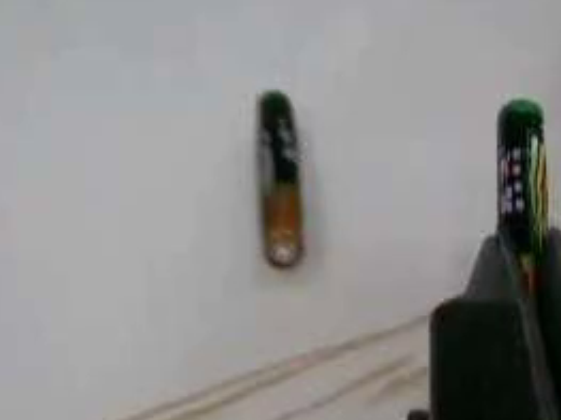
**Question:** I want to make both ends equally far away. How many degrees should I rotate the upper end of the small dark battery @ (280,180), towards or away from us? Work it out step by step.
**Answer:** Ends: upper (275,92); lower (285,267)
Axis, lower to upper (right, down, forward): x=-0.05, y=-0.72, z=0.69
Result: turn it towards us by 46°

